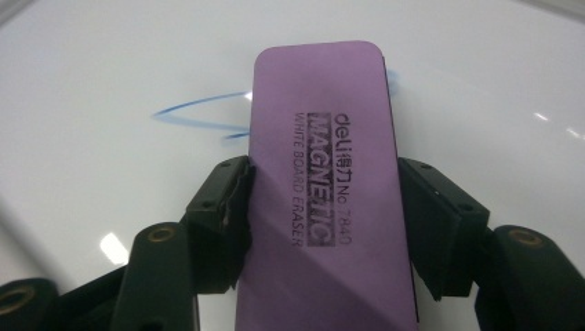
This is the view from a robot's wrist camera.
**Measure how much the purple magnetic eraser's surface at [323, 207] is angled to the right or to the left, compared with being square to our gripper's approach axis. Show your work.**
Normal (right, down, forward): x=-0.09, y=-0.29, z=-0.95
Fingers: x=-0.01, y=-0.31, z=0.95
Result: 7 degrees to the left.

